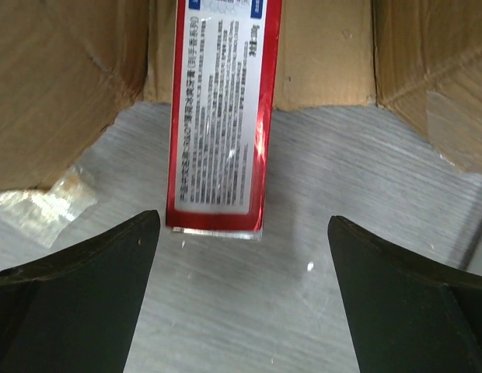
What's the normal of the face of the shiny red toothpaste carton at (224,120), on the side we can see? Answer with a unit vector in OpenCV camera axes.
(0.05, 0.10, -0.99)

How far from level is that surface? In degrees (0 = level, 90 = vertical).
6°

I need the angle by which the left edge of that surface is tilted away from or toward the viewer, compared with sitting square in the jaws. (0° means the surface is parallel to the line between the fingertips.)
toward the viewer by 4°

